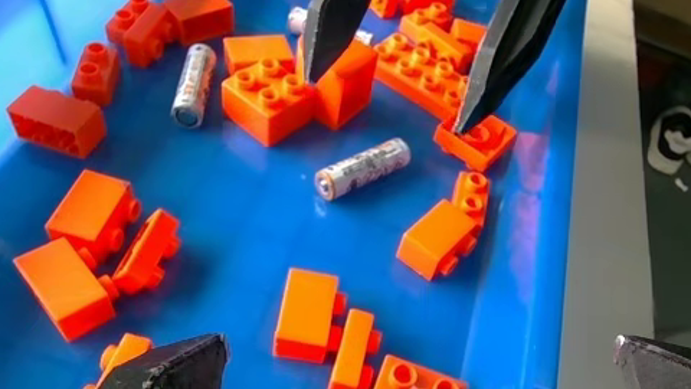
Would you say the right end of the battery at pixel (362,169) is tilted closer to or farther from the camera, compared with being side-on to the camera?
farther
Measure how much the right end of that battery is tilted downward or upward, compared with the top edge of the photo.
24° up
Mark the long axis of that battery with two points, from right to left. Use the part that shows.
(409,148) and (316,189)
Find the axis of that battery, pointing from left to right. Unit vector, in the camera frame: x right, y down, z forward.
[0.79, -0.36, 0.50]
